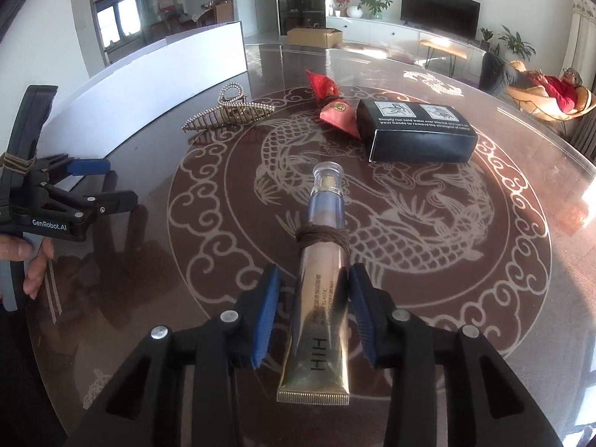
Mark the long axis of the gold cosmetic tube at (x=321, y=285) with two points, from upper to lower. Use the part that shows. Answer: (x=328, y=162) and (x=311, y=405)
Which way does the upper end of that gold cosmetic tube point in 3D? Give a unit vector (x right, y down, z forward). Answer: [0.11, -0.84, 0.54]
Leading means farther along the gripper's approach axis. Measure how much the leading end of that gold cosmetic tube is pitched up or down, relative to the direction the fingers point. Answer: 39° up
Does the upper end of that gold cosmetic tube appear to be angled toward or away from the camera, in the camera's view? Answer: away from the camera
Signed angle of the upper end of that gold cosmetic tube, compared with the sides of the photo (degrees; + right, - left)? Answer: 4
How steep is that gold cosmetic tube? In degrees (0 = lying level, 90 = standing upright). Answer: 2°
